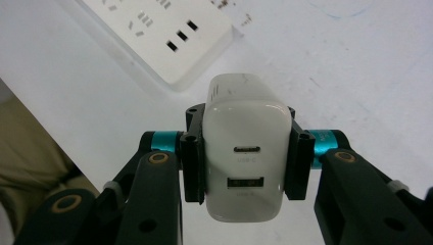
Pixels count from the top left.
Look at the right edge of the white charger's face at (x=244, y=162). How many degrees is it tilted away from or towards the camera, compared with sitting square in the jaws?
0°
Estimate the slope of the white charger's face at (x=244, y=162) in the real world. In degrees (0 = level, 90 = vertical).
25°
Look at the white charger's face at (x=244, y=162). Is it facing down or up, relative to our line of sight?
Down
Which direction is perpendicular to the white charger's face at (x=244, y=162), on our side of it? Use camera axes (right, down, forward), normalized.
(0.00, 0.30, -0.95)
